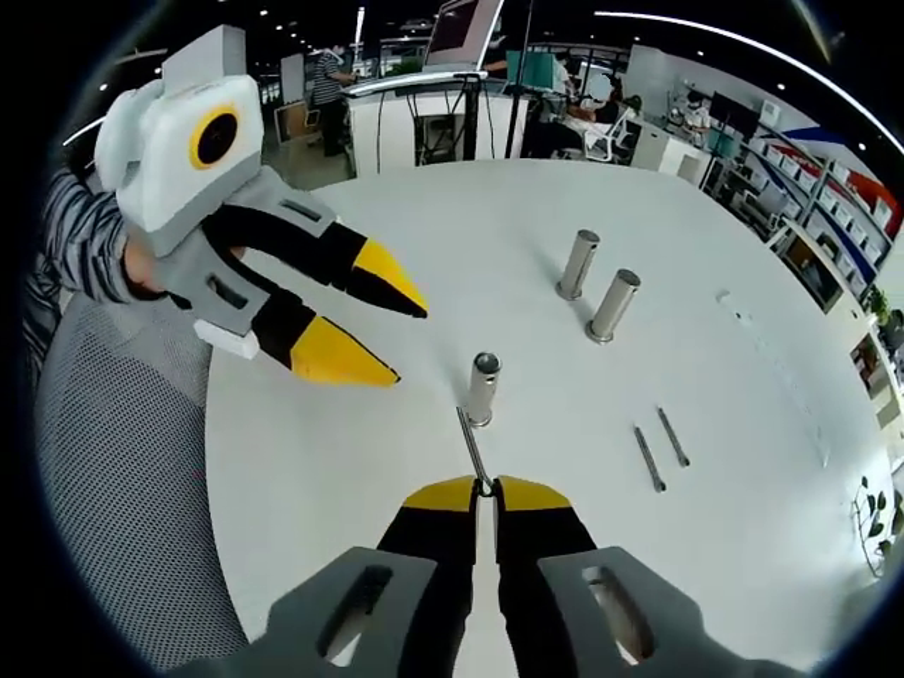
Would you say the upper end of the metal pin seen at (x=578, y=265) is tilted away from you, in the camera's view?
No.
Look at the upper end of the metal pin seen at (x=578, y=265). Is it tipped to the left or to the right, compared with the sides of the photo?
Right.
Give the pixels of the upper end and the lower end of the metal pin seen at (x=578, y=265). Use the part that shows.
(x=590, y=231) and (x=564, y=299)
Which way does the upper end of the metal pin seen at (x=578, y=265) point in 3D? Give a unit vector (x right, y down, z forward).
(0.03, -0.62, -0.78)
